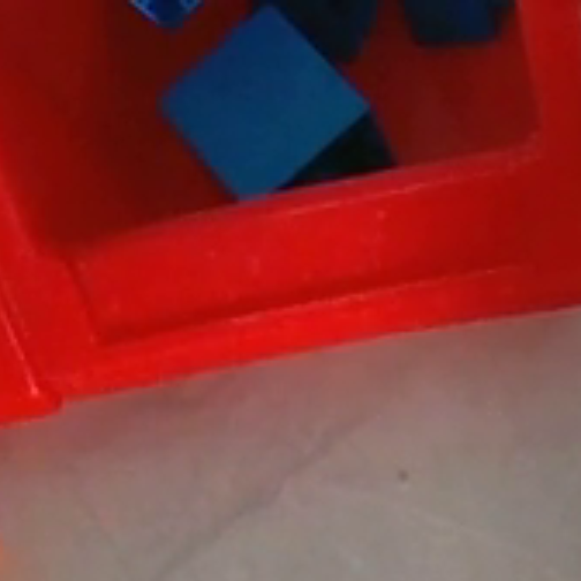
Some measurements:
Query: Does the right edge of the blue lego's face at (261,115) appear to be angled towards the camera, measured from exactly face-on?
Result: yes
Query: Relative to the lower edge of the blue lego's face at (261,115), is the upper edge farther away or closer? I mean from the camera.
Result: farther away
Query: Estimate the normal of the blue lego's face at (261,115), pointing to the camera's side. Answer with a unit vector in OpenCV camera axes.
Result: (-0.38, -0.47, -0.80)
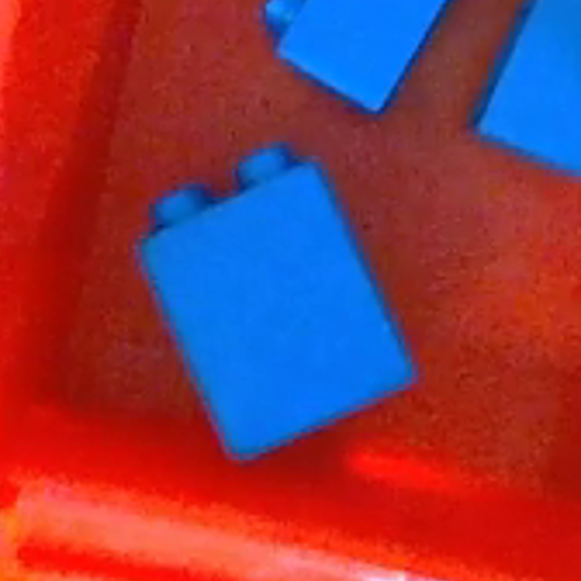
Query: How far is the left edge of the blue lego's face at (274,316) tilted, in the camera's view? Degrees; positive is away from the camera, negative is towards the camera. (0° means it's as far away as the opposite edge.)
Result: 3
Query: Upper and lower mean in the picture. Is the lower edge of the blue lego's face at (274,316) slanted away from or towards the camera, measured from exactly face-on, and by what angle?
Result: 5° away
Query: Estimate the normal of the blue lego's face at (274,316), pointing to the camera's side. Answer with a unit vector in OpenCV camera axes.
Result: (-0.04, 0.07, -1.00)
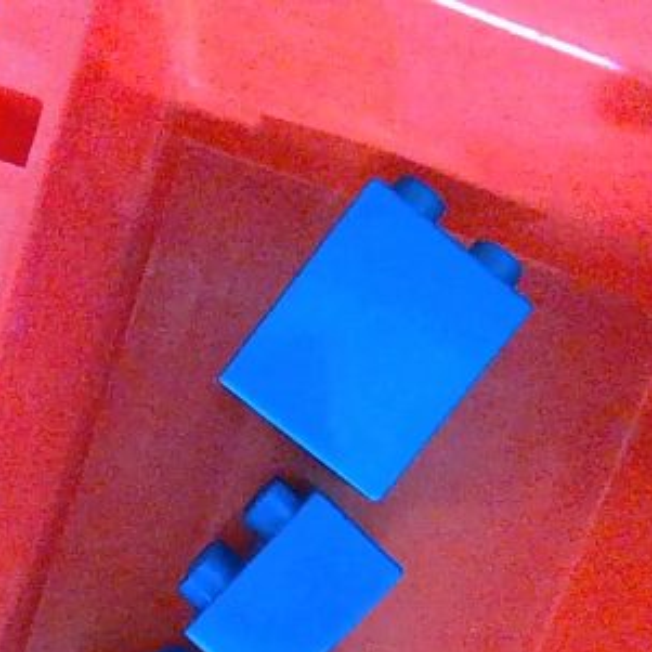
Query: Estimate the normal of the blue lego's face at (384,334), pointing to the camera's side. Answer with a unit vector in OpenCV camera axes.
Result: (0.11, -0.10, -0.99)
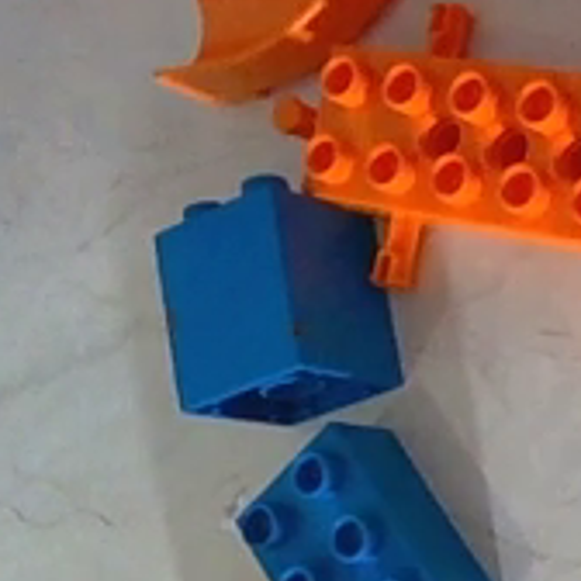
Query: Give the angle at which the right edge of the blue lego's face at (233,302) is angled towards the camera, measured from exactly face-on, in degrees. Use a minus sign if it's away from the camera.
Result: 44
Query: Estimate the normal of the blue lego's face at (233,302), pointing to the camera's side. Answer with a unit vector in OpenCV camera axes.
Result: (-0.66, -0.18, -0.73)
